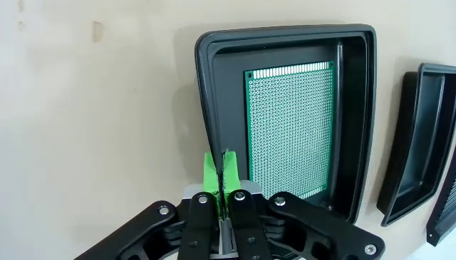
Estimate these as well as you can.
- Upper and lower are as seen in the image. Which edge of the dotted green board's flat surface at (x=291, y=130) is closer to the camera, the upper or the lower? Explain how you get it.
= Normal (right, down, forward): x=0.32, y=0.32, z=-0.89
Result: upper
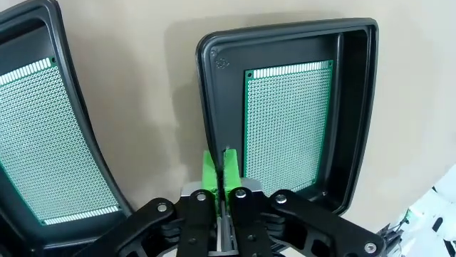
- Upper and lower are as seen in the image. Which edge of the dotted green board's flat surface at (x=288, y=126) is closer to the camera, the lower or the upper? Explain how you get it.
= Normal (right, down, forward): x=0.37, y=0.45, z=-0.81
Result: upper
